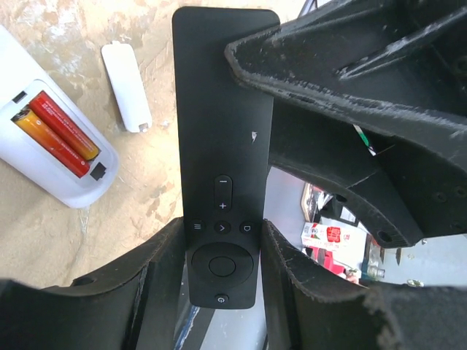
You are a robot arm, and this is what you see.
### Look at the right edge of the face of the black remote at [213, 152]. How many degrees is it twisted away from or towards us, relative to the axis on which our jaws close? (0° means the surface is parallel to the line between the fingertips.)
towards us by 2°

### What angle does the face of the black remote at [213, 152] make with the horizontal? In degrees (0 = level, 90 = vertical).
64°

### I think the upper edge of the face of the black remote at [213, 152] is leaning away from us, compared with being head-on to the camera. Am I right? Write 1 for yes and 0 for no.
0

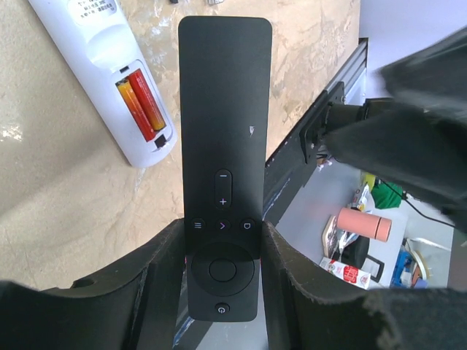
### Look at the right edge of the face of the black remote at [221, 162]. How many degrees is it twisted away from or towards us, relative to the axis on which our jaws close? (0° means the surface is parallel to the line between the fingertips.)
towards us by 1°

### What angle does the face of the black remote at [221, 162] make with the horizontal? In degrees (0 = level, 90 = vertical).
54°

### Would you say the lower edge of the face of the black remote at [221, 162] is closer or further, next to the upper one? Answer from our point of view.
further

